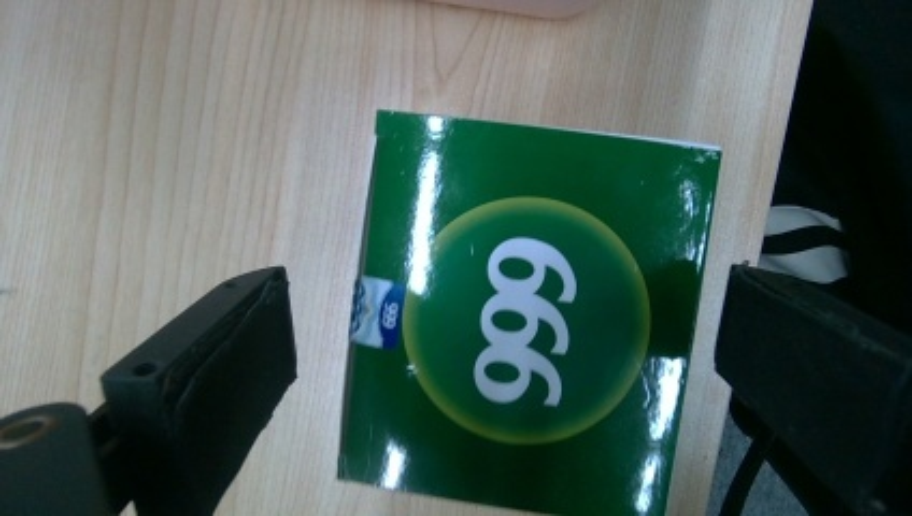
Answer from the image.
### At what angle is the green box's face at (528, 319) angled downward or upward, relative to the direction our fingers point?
Up by 16°.

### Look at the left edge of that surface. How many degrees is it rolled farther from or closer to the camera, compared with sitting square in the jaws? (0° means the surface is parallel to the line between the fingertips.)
Farther by 4°.

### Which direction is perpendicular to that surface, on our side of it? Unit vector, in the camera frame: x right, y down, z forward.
(-0.07, 0.05, -1.00)

